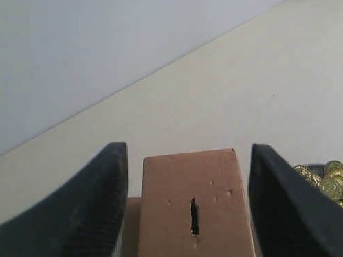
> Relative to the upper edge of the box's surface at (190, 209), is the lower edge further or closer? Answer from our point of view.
Closer.
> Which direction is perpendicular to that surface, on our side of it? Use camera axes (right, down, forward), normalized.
[-0.16, -0.59, -0.79]
